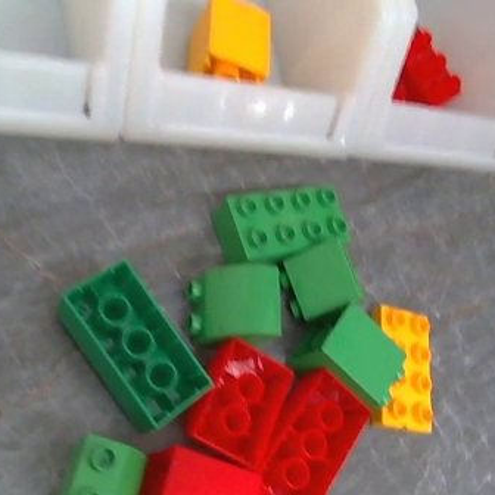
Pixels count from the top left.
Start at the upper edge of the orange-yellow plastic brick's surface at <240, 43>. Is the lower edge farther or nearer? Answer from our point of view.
nearer
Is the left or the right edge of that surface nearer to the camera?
left
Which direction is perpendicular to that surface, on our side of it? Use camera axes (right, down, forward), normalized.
[0.41, -0.37, -0.83]
